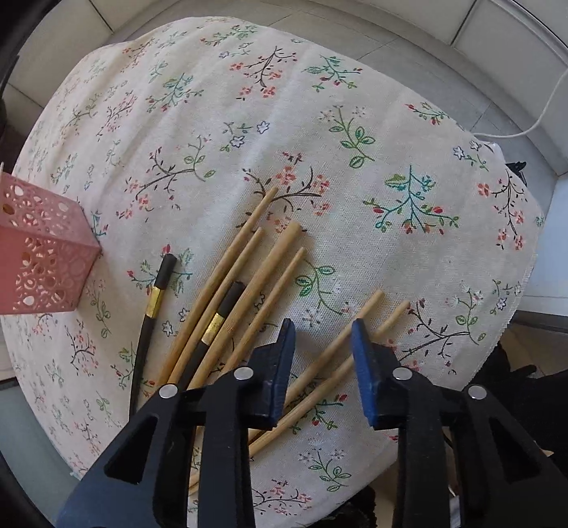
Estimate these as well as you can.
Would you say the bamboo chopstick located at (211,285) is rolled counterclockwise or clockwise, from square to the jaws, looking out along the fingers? Clockwise
